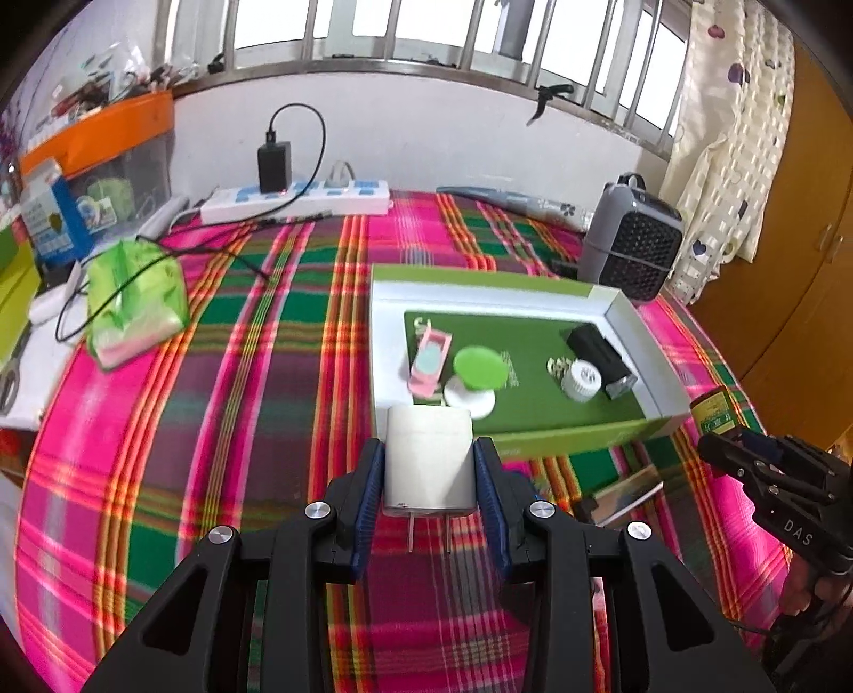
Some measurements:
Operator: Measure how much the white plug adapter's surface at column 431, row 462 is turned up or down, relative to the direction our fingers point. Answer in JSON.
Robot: {"direction": "up", "degrees": 43}
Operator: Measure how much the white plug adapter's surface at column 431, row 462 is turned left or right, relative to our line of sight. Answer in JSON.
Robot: {"direction": "right", "degrees": 7}
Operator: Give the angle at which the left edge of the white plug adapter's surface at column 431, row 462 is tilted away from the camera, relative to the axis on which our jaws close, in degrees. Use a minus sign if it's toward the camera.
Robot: -5
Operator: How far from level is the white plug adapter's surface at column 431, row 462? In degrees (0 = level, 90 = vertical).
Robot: 14 degrees
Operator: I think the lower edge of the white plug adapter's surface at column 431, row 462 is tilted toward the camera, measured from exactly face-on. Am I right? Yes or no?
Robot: yes
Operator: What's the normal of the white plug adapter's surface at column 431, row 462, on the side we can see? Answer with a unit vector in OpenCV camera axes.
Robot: (0.11, -0.50, -0.86)
